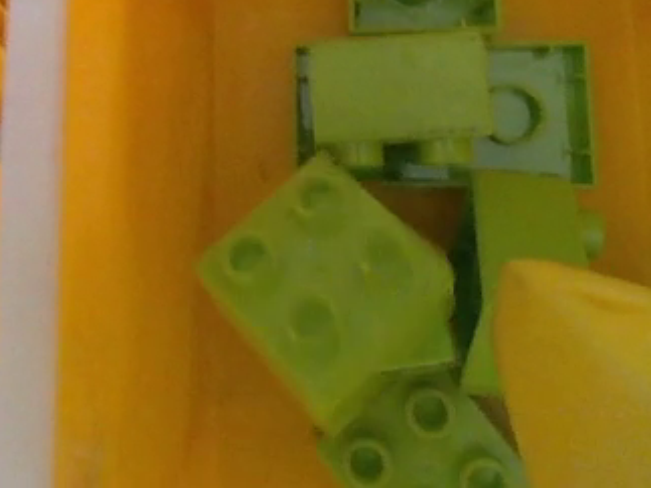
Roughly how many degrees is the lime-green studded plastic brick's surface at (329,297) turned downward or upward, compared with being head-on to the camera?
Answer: downward by 8 degrees
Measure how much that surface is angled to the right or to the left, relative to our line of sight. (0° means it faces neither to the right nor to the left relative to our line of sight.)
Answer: 0 degrees
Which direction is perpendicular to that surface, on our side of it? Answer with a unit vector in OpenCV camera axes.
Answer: [0.00, 0.07, -1.00]
